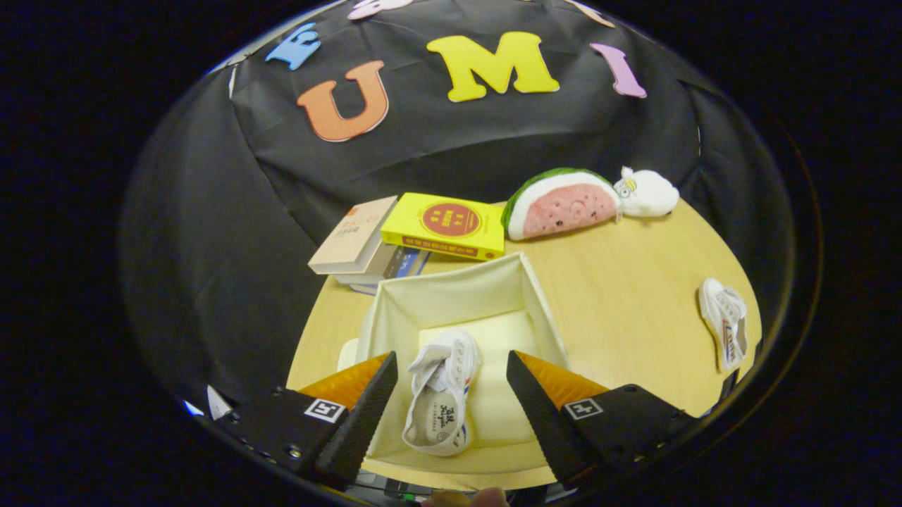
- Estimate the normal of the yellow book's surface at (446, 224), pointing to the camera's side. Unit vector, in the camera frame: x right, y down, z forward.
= [0.09, -0.63, -0.77]
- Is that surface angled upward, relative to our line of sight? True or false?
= true
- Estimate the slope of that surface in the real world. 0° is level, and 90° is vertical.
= 22 degrees
